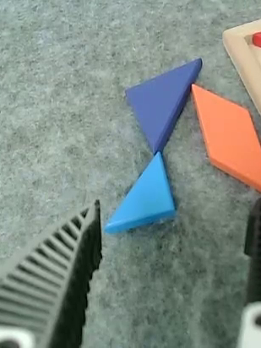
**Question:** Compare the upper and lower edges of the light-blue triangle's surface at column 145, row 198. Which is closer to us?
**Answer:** the lower edge

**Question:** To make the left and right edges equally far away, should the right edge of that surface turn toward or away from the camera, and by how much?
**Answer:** turn it away from the camera by 14°

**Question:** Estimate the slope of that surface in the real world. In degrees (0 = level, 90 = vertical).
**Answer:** 5°

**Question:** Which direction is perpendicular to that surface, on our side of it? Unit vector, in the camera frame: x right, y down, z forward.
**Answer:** [-0.26, -0.47, -0.84]

